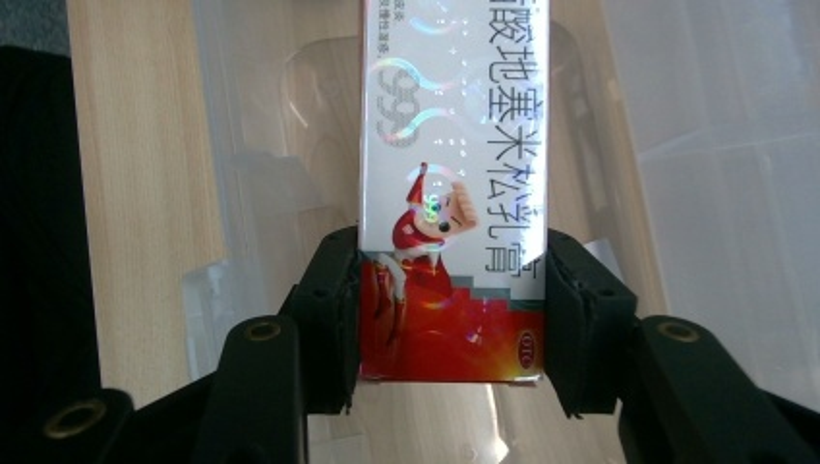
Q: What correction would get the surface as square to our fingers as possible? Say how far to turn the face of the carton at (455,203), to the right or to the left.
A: turn it 3 deg right
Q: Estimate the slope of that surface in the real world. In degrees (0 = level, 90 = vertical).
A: 8 deg
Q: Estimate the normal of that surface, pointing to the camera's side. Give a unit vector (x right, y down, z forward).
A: [-0.03, -0.02, -1.00]
